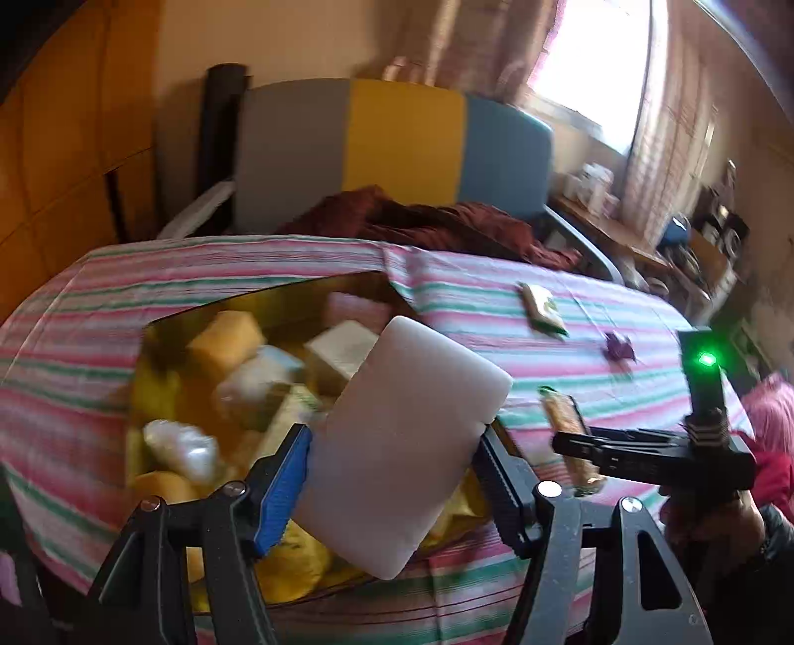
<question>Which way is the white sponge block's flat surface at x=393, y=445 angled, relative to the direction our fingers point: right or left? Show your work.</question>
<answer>Normal (right, down, forward): x=-0.09, y=-0.45, z=-0.89
Fingers: x=-0.03, y=-0.19, z=0.98
Result: left</answer>
